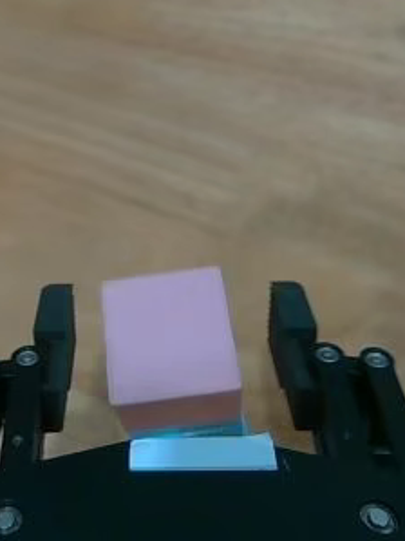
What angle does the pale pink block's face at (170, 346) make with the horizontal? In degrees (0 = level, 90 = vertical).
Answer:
3°
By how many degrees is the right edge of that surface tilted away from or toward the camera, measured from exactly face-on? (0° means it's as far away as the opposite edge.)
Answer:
6° toward the camera
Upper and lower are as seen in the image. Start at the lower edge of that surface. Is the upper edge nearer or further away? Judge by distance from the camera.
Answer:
further away
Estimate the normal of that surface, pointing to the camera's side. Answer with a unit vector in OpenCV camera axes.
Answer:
x=-0.07, y=-0.45, z=-0.89
